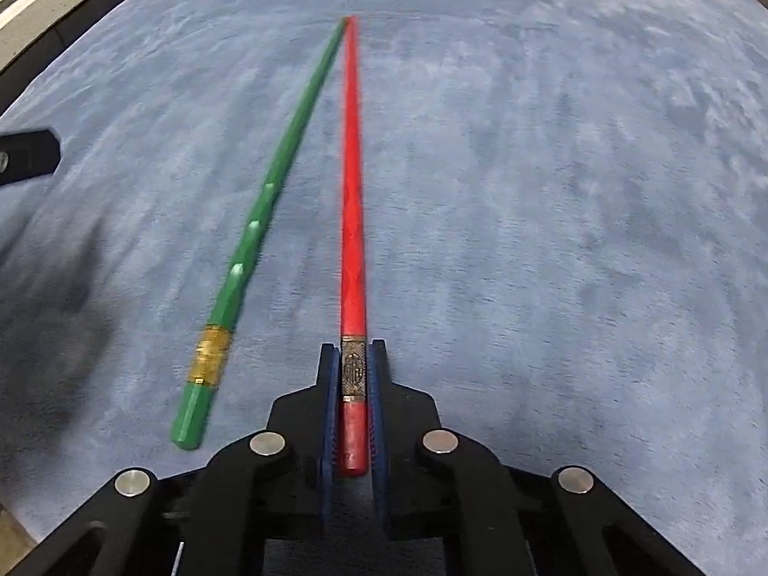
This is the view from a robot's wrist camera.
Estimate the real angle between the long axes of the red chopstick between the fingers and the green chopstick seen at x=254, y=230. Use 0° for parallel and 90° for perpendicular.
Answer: 11 degrees
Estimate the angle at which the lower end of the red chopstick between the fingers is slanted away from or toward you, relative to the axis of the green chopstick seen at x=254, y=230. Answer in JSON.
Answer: {"direction": "toward", "degrees": 3}
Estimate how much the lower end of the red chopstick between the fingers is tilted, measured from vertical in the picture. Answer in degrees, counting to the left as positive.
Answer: 0
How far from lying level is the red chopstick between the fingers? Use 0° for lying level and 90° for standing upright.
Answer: 1 degree
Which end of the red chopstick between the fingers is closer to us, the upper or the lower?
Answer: Lower
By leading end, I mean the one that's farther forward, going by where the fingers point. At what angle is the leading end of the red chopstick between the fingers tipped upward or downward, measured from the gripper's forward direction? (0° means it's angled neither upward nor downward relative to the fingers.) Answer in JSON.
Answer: {"direction": "up", "degrees": 41}
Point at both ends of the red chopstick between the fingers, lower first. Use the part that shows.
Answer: x=353, y=476 and x=352, y=16
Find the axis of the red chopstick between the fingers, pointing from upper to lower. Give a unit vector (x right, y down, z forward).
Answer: x=0.04, y=0.87, z=-0.50
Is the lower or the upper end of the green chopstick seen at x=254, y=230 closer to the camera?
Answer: Lower
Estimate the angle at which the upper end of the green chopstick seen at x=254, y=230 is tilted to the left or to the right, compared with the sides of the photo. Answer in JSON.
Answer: {"direction": "right", "degrees": 21}
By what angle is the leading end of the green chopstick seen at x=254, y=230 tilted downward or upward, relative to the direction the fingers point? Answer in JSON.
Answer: {"direction": "up", "degrees": 43}
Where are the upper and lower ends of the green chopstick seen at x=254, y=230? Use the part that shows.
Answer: x=345, y=19 and x=182, y=448
